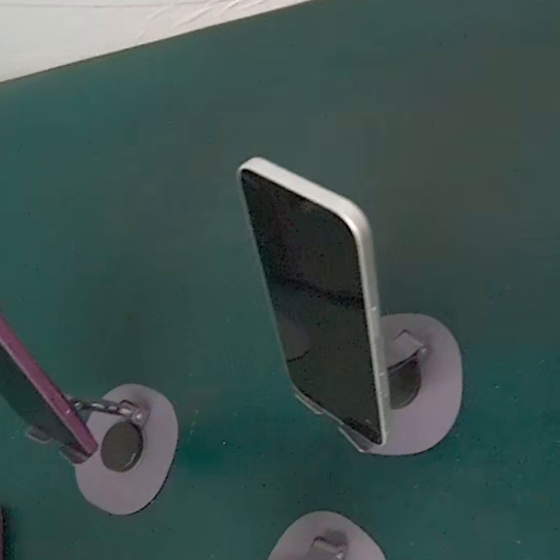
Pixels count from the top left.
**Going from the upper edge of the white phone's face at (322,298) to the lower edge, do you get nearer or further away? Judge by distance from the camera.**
further away

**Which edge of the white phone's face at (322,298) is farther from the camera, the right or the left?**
left

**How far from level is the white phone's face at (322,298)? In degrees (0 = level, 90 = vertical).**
61 degrees

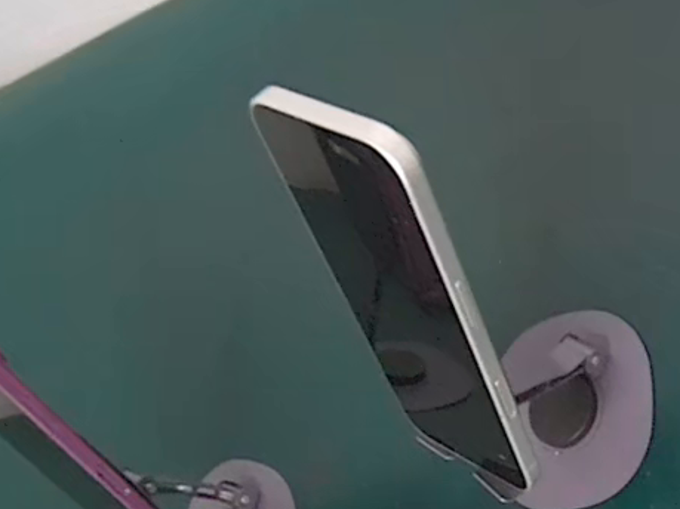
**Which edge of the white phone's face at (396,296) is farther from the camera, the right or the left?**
left

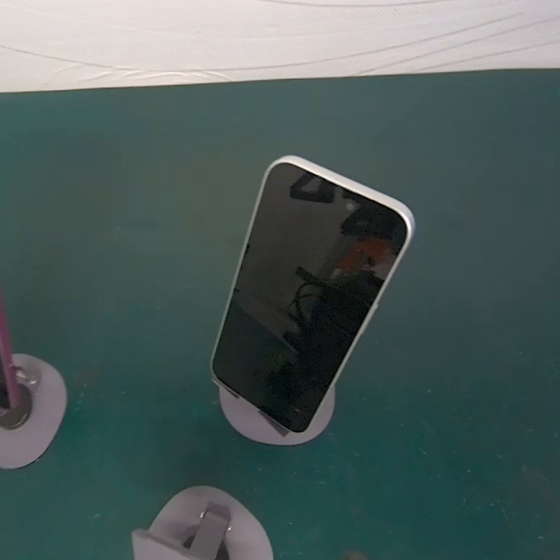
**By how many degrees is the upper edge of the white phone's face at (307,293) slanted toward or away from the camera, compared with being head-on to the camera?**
toward by 28 degrees

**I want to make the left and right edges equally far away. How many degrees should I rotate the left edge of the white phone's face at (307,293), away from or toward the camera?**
turn it toward the camera by 24 degrees

